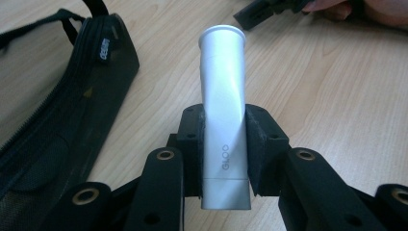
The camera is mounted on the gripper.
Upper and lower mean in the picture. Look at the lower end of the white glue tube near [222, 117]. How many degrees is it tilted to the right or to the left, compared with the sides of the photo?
3 degrees right
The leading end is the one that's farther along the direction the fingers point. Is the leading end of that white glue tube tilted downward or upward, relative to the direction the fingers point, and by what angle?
53 degrees up
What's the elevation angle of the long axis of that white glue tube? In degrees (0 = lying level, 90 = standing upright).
10 degrees
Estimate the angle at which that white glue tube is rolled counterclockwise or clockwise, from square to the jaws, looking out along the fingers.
1 degree CCW
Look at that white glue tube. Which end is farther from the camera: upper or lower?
upper
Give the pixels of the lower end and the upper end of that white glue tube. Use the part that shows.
[227, 209] and [218, 25]
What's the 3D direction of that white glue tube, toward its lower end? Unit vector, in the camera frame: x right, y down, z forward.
x=0.02, y=0.94, z=-0.34
